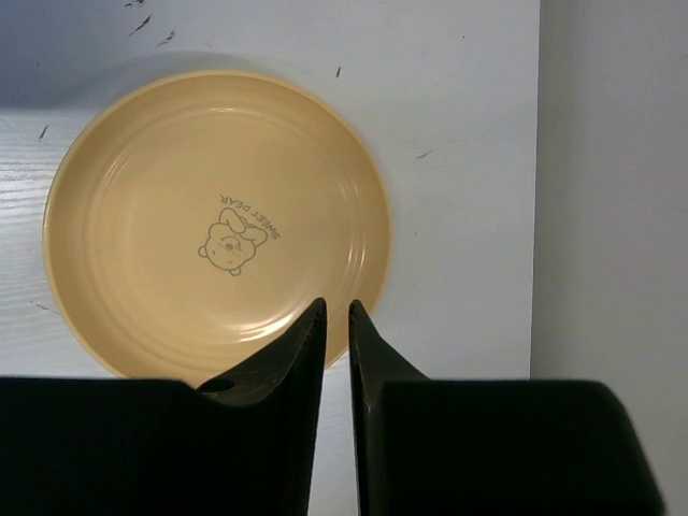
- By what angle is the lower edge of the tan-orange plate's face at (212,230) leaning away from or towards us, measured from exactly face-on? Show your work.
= Normal (right, down, forward): x=0.37, y=0.16, z=-0.92
Result: Away by 6°.
